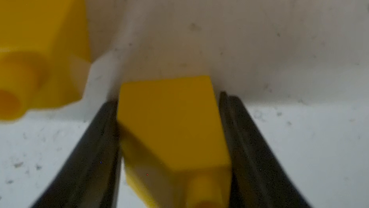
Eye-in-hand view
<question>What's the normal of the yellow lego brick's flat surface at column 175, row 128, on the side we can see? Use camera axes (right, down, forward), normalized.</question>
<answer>x=0.01, y=-0.61, z=-0.79</answer>
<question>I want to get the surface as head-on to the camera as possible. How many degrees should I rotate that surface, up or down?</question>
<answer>turn it 34 deg down</answer>
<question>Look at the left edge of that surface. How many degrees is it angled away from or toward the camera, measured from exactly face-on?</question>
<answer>0 deg</answer>
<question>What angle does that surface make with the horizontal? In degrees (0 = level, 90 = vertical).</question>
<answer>87 deg</answer>
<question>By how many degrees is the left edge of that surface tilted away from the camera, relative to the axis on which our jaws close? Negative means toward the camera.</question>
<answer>2</answer>
